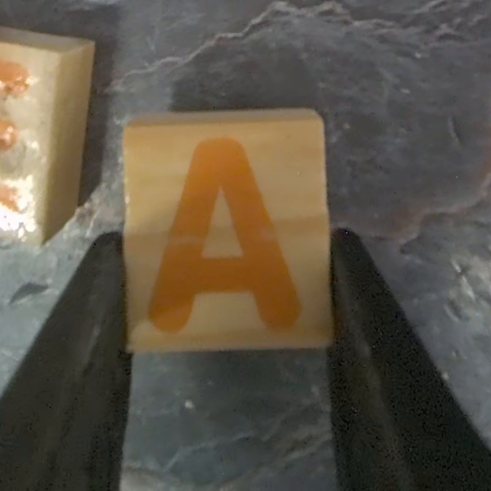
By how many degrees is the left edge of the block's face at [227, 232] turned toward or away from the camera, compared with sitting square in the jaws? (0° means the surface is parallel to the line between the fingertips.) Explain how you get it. Normal (right, down, forward): [-0.01, 0.29, -0.96]
Line between the fingertips: [1.00, 0.00, 0.02]
Result: 2 degrees away from the camera
